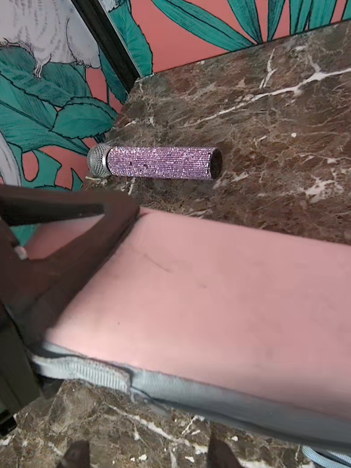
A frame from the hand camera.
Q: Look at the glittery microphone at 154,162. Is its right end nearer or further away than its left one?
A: nearer
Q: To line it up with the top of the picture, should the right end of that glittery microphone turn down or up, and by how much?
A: turn it 2° up
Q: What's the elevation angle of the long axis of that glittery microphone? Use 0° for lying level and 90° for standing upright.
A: 3°
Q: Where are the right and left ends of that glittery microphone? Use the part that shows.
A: 222,165 and 87,160
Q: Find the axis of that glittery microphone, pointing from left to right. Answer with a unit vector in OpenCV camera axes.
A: x=0.82, y=0.17, z=-0.55
